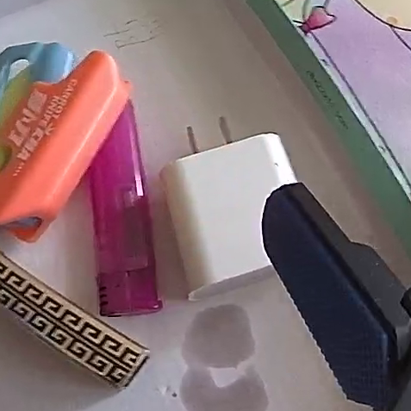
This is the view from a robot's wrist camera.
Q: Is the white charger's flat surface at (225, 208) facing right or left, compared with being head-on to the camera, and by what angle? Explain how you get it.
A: Normal (right, down, forward): (0.05, -0.31, -0.95)
Result: 5 deg right
